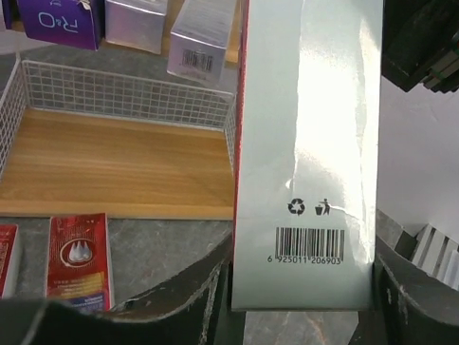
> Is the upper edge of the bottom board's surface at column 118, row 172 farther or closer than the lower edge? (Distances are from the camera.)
farther
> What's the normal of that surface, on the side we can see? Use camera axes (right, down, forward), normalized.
[0.23, -0.69, -0.69]
